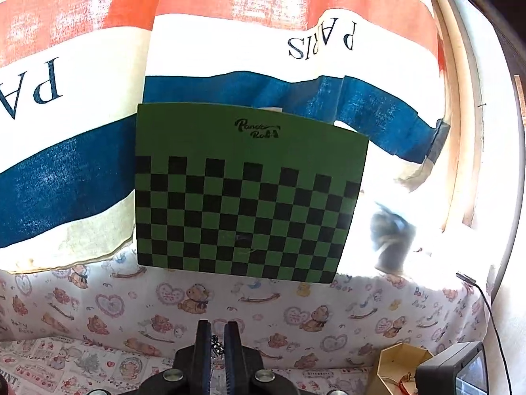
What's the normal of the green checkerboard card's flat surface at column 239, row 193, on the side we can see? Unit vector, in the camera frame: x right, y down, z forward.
[0.13, 0.24, -0.96]
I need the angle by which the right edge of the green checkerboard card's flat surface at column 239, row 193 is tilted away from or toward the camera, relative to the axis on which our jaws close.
4 degrees toward the camera
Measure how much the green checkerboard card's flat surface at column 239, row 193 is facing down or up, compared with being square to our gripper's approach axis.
14 degrees down
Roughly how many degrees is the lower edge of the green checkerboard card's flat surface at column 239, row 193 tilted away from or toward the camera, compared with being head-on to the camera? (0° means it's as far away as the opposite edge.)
13 degrees away from the camera
